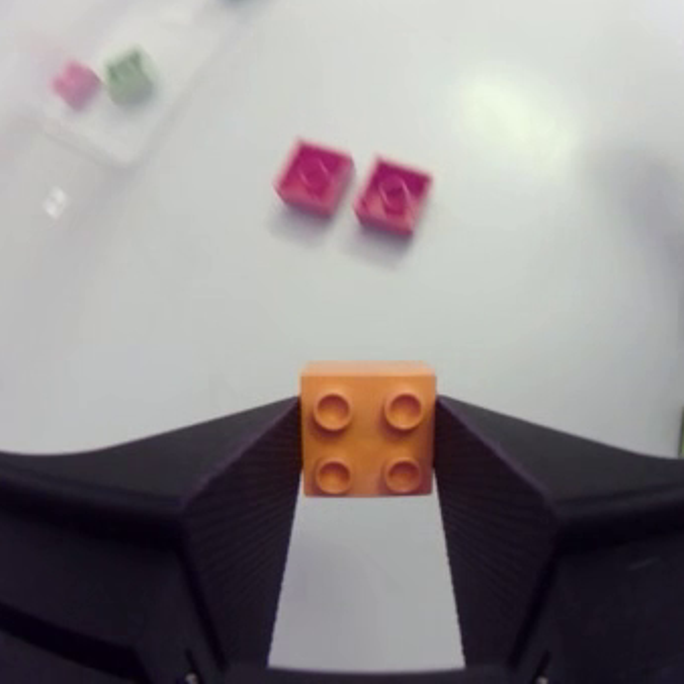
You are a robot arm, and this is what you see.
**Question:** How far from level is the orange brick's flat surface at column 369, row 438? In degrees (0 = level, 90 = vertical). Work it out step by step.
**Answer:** Normal (right, down, forward): x=-0.03, y=0.04, z=-1.00
Up: x=-0.14, y=-0.10, z=-0.99
Result: 10°.

